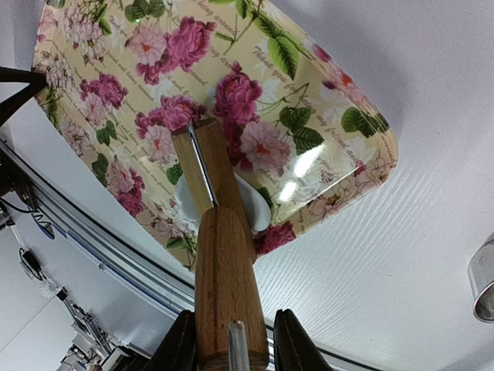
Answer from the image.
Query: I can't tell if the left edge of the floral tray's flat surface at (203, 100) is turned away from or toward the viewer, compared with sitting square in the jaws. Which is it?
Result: Away from the viewer.
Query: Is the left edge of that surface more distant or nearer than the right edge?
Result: More distant.
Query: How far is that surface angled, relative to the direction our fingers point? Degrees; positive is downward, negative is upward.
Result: 6
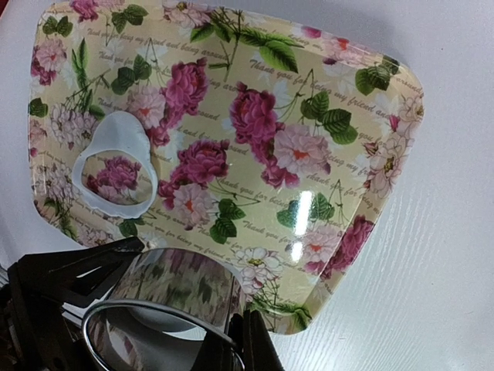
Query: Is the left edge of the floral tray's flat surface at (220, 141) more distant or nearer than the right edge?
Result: More distant.
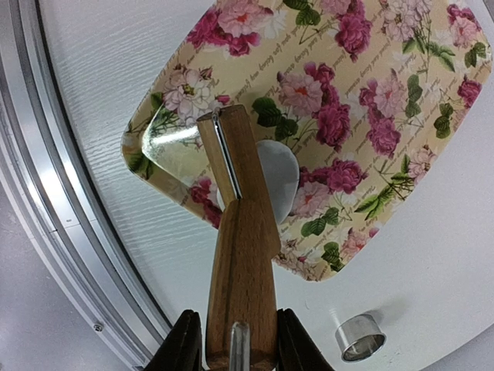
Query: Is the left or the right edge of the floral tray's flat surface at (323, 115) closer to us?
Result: The left edge.
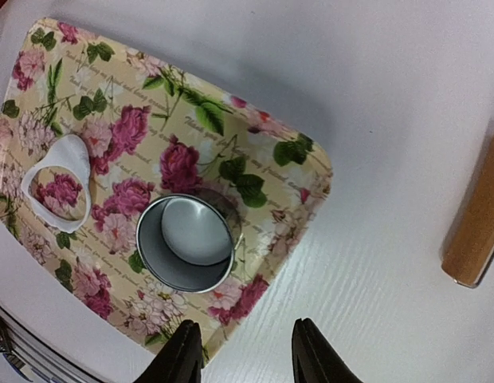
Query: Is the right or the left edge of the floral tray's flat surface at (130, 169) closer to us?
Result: The right edge.
